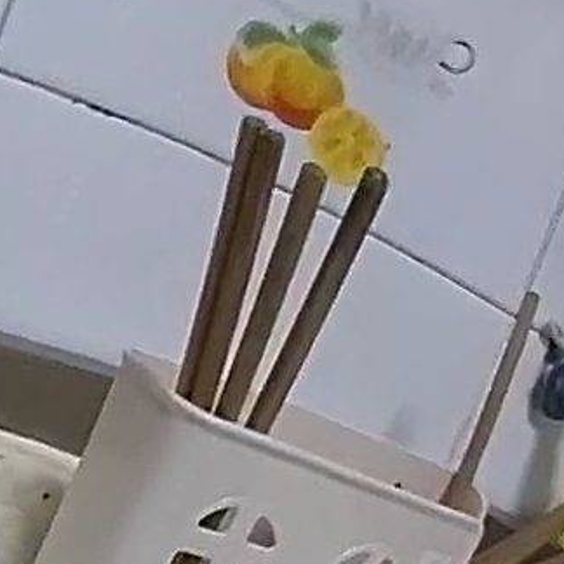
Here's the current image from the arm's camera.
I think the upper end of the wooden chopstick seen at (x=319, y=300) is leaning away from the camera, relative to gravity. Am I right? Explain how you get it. Ends: upper (x=380, y=169); lower (x=254, y=430)
Axis, lower to upper (right, down, forward): x=0.39, y=-0.81, z=-0.44
Up: x=0.42, y=-0.90, z=-0.06
Result: no
